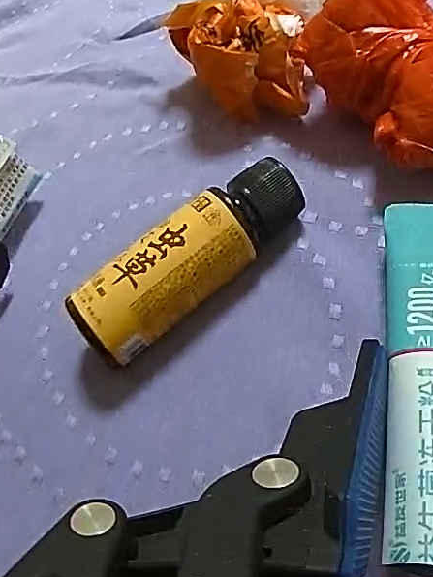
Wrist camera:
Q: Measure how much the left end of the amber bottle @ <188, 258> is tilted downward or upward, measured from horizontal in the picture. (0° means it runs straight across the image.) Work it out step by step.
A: Ends: left <84, 338>; right <296, 179>
Result: 37° down.
